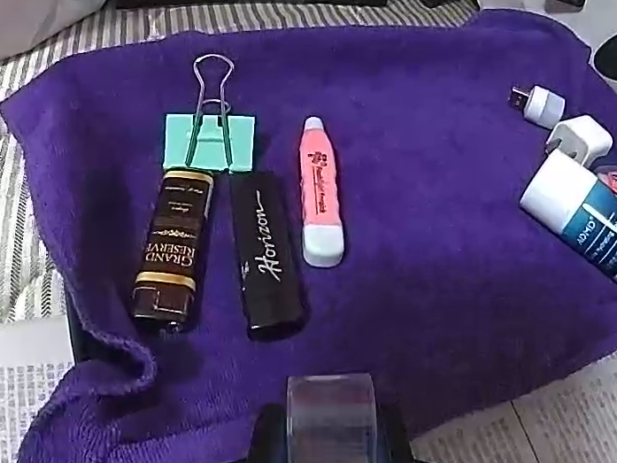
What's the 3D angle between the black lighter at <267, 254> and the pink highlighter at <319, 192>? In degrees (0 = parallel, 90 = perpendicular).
7°
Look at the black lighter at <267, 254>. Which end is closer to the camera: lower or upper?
lower
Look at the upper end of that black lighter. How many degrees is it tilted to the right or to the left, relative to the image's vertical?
9° left
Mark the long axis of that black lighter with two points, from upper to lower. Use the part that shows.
<255, 171> and <280, 338>
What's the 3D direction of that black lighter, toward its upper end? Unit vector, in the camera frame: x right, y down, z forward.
[-0.16, -0.76, 0.63]
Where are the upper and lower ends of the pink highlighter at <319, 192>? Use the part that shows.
<313, 116> and <325, 268>
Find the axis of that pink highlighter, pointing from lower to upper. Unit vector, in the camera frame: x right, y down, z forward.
[-0.04, -0.76, 0.64]
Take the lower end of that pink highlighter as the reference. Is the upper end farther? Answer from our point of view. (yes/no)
yes
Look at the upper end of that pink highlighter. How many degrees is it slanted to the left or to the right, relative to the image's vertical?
5° left
